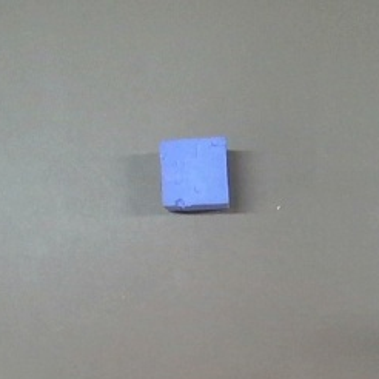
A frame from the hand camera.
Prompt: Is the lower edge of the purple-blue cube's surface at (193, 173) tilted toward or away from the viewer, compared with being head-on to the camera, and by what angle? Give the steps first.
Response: Normal (right, down, forward): (-0.06, -0.12, -0.99)
Result: 8° toward the viewer.

